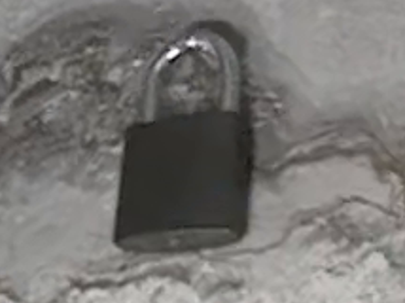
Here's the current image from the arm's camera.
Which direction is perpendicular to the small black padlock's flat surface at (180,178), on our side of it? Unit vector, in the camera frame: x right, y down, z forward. x=-0.44, y=-0.39, z=-0.81
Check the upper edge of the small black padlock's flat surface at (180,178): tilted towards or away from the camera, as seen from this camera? Away.
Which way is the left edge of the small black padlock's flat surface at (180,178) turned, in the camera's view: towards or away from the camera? Away.
